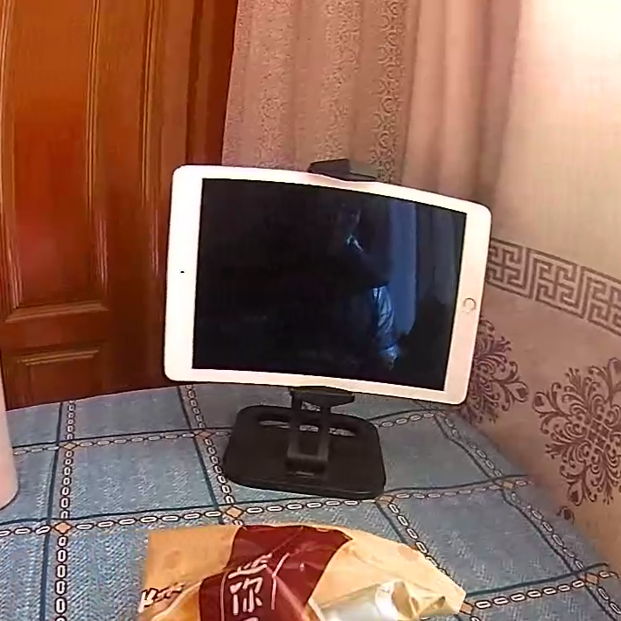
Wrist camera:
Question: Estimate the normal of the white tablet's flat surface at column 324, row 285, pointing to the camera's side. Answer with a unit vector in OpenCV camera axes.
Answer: (0.12, 0.07, -0.99)

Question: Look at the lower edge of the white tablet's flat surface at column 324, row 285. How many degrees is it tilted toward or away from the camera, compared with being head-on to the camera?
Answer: 1° away.

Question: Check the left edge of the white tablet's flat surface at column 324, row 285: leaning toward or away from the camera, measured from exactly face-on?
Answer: Toward.

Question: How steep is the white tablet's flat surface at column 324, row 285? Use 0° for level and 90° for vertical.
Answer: 80°.

